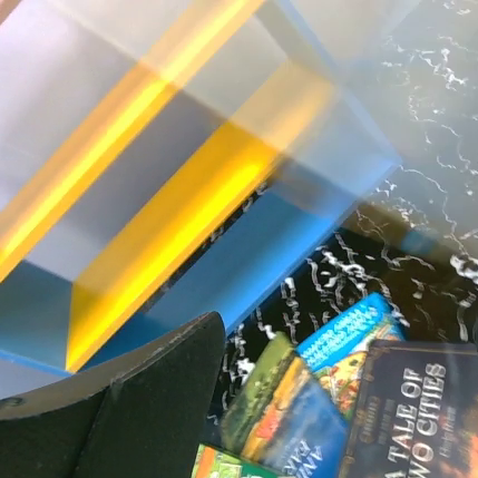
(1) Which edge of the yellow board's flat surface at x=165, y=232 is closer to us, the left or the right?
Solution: the right edge
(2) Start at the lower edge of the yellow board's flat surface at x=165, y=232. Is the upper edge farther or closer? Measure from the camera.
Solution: farther
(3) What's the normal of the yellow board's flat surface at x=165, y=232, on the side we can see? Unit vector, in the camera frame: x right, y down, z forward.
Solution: x=-0.70, y=-0.51, z=-0.50
